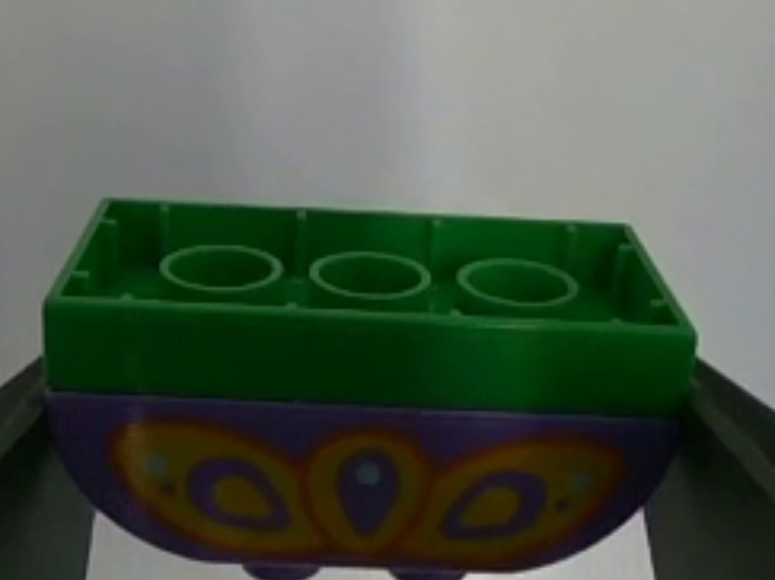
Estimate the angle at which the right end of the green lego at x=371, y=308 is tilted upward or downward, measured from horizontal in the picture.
2 degrees downward.
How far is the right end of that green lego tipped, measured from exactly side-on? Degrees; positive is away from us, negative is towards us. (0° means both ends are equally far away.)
3
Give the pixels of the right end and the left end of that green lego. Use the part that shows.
x=695, y=320 and x=46, y=295
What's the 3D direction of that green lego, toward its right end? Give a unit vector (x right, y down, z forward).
x=1.00, y=0.04, z=0.06
